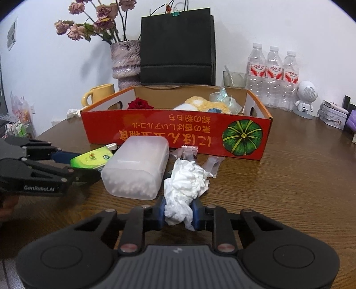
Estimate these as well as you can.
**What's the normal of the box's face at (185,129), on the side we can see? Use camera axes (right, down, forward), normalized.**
x=-0.24, y=0.52, z=-0.82

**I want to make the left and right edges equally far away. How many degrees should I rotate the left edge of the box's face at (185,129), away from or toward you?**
turn it 13 deg toward me

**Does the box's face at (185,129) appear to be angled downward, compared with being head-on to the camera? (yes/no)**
yes

